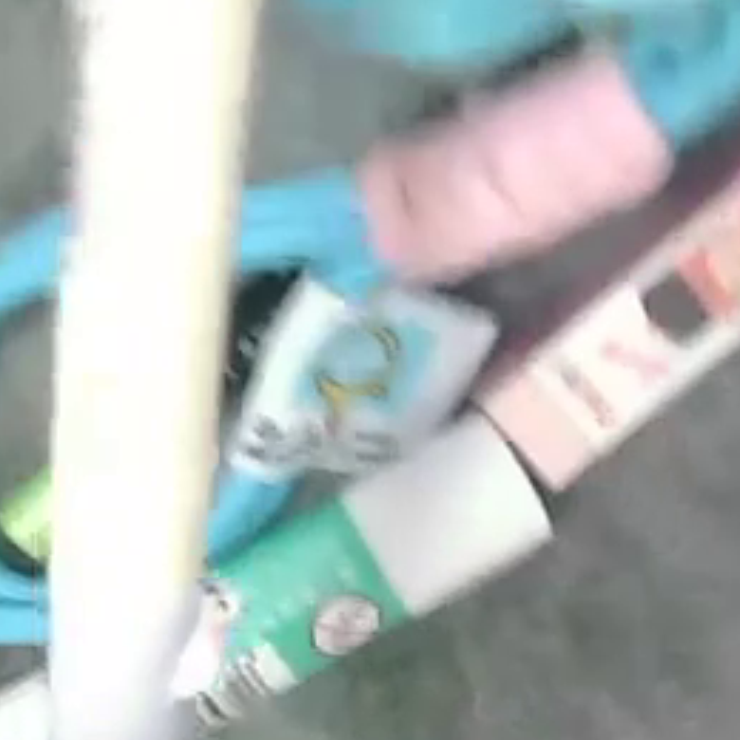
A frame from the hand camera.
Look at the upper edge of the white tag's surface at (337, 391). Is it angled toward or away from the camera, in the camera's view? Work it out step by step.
Normal (right, down, forward): [0.22, 0.30, -0.93]
Result: Toward.
